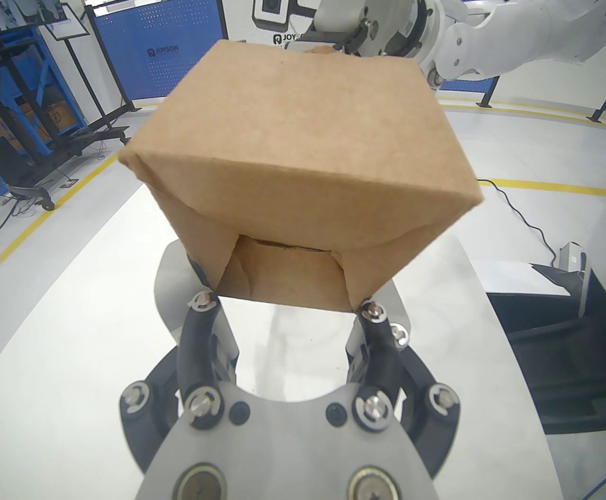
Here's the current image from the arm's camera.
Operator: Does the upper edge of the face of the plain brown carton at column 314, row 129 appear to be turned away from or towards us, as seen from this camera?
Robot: Away from us
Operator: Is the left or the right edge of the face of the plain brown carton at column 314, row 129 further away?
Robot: The right edge
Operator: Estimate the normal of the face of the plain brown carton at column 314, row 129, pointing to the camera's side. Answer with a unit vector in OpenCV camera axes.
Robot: [0.09, -0.48, -0.87]
